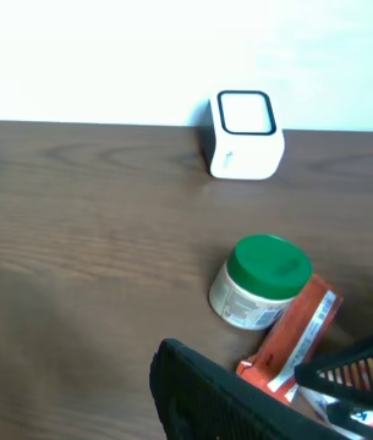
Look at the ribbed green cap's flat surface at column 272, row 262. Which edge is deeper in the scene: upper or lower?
the upper edge
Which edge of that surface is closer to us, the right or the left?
the left edge
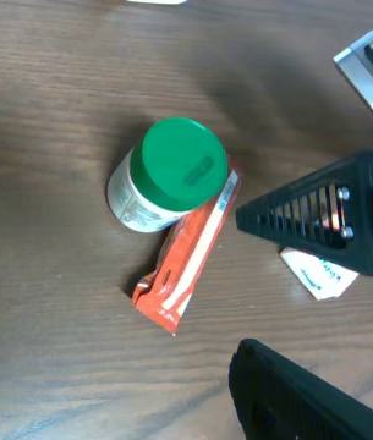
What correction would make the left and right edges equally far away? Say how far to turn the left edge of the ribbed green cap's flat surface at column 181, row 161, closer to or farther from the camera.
turn it 29° farther from the camera
